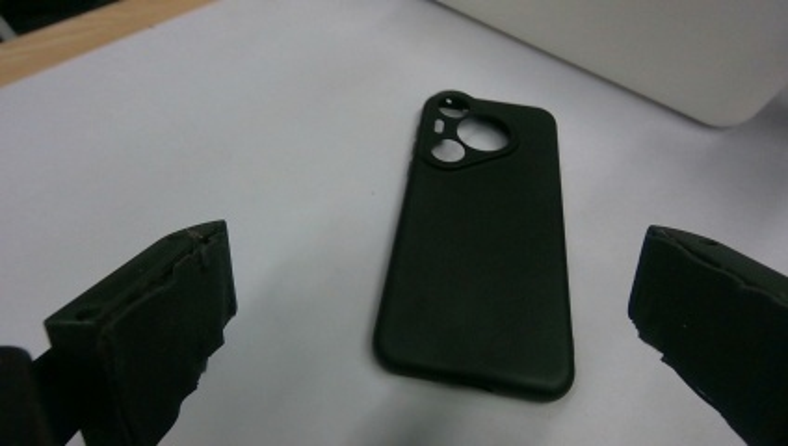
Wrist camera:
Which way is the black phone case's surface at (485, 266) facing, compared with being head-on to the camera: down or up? up
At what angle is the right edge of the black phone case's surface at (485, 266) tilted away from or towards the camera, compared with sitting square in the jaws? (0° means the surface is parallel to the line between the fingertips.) 2° away from the camera
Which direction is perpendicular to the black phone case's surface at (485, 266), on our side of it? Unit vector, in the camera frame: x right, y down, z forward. (0.03, -0.57, -0.82)
